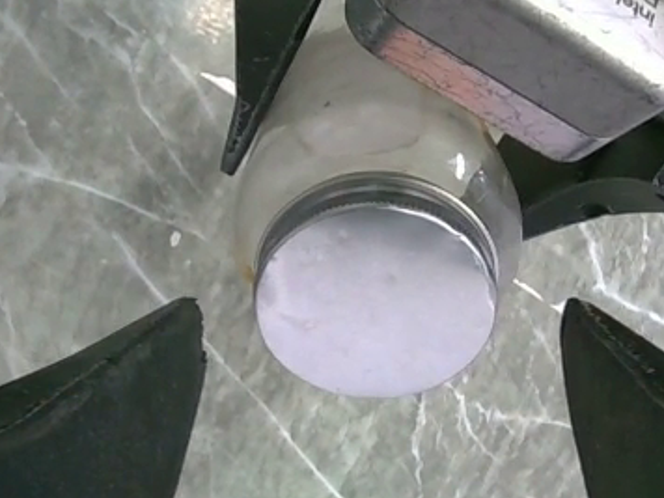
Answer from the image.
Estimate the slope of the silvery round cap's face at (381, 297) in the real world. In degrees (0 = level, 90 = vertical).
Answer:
30 degrees
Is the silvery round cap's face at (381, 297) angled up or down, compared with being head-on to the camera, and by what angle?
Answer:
35 degrees down
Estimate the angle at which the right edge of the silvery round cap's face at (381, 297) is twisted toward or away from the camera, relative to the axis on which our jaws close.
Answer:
4 degrees away
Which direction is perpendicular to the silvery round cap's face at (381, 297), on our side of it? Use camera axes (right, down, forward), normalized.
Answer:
x=-0.03, y=0.52, z=-0.86
